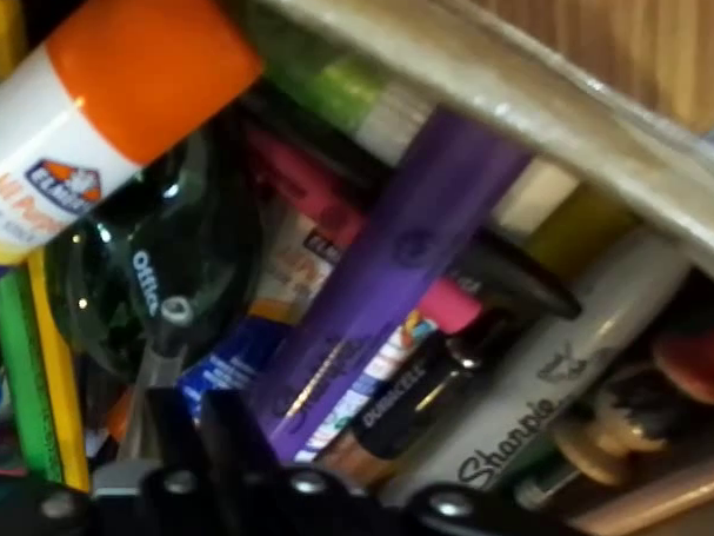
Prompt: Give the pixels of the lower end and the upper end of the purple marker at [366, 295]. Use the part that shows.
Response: [258, 446] and [487, 128]

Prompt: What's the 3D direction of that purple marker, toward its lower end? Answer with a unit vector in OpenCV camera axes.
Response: [-0.49, 0.77, 0.41]

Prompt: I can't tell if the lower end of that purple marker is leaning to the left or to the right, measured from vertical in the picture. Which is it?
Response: To the left.

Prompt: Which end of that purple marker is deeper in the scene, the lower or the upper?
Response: The lower end.

